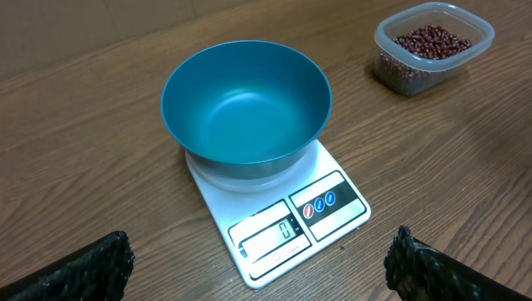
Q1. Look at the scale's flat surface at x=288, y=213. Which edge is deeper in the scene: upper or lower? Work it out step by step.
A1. Normal (right, down, forward): (0.06, -0.48, -0.88)
Result: The upper edge

